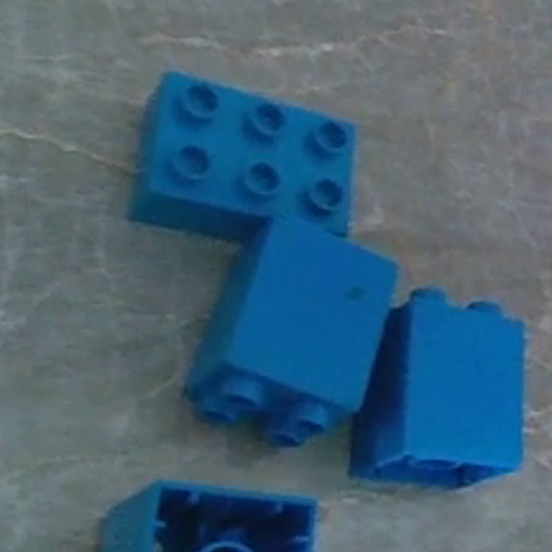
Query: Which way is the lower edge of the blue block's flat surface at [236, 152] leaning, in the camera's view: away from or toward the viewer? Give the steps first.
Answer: Normal (right, down, forward): x=0.34, y=-0.28, z=-0.90
Result: Toward.
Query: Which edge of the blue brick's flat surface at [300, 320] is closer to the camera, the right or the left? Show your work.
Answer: Normal (right, down, forward): x=0.33, y=-0.31, z=-0.89
Result: Left.
